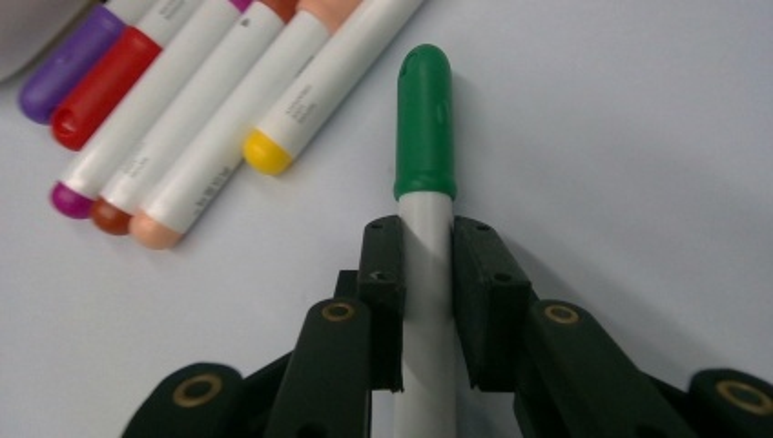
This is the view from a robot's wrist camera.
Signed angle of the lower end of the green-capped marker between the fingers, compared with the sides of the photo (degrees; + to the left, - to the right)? -1
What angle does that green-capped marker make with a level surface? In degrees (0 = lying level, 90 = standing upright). 3°.
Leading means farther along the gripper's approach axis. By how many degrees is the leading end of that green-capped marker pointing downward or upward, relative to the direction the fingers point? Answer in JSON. {"direction": "up", "degrees": 57}
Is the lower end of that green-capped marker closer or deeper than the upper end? Closer.
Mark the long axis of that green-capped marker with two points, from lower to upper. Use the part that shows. [426, 198] and [424, 44]
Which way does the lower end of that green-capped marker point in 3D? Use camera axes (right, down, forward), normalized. [-0.02, 0.96, -0.28]
